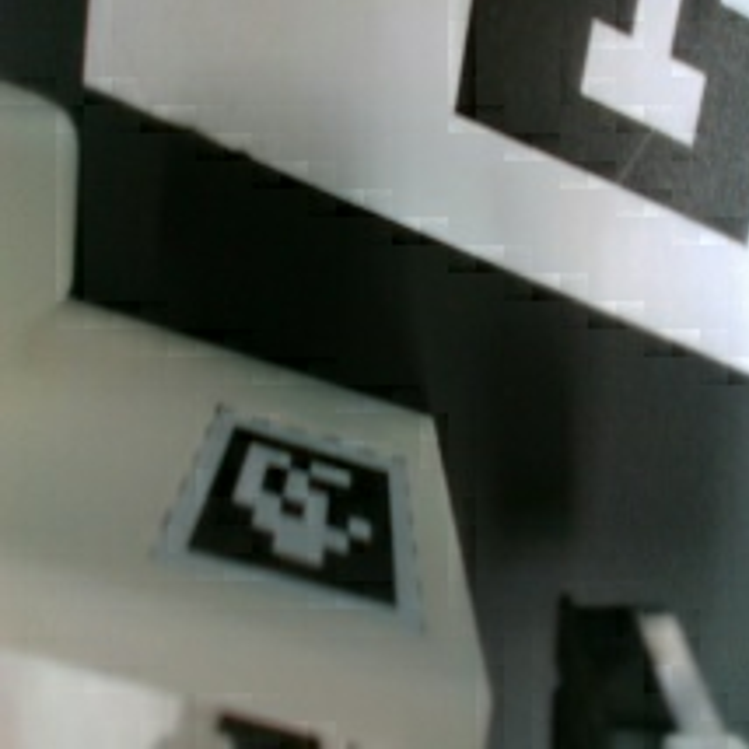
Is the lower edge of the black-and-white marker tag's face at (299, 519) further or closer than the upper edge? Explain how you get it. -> Normal (right, down, forward): [0.20, -0.95, -0.25]
Result: Closer.
